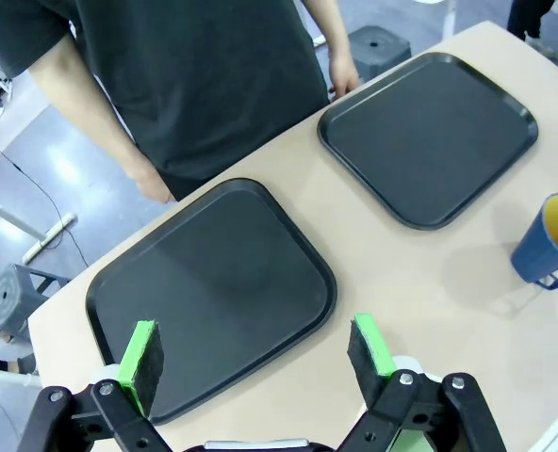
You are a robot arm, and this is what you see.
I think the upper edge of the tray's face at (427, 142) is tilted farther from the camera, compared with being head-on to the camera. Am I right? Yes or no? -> Yes.
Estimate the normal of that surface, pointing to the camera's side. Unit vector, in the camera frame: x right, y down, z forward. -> [-0.21, -0.43, -0.88]
